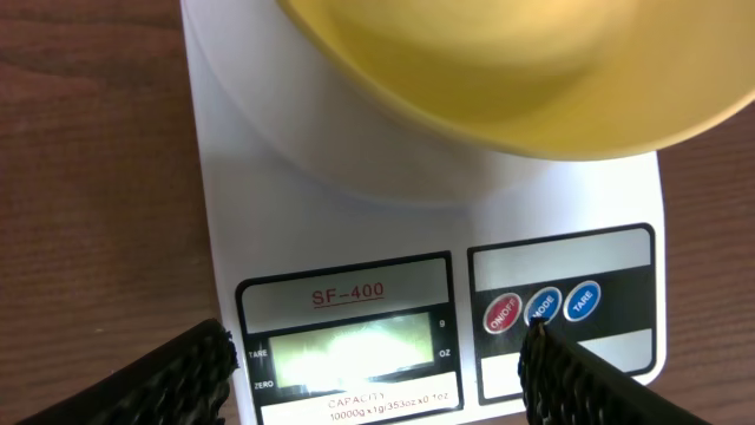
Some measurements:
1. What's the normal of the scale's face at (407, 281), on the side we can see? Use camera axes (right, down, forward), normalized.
[0.11, 0.09, -0.99]
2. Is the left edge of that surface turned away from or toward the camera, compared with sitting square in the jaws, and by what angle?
7° toward
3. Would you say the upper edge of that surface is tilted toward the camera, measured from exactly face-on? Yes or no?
Yes
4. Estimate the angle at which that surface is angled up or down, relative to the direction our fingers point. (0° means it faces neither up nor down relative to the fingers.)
21° up
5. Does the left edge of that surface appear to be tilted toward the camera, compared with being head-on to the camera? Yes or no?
Yes
